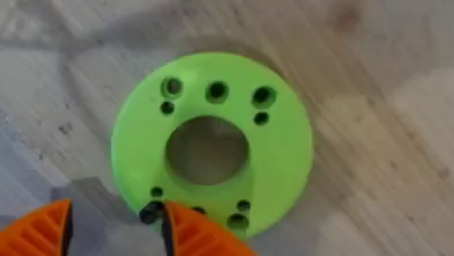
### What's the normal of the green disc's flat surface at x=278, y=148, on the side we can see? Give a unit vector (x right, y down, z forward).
[0.04, 0.15, -0.99]

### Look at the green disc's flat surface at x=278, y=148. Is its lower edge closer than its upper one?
No

